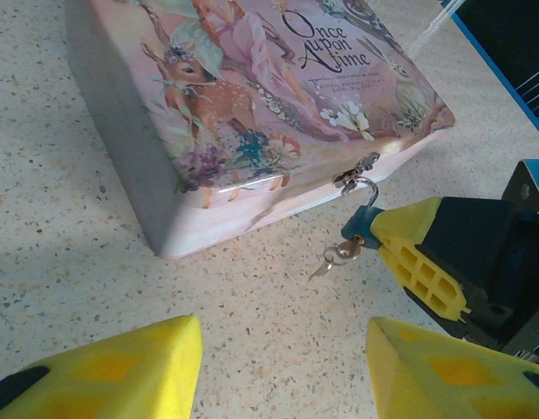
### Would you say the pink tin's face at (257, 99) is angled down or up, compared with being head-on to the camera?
Up

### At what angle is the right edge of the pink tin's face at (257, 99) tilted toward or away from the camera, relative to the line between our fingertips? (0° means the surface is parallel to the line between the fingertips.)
Away from the camera by 26 deg

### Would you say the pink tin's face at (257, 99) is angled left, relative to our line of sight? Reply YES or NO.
NO

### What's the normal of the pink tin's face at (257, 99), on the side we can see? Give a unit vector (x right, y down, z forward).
[0.40, -0.45, -0.80]

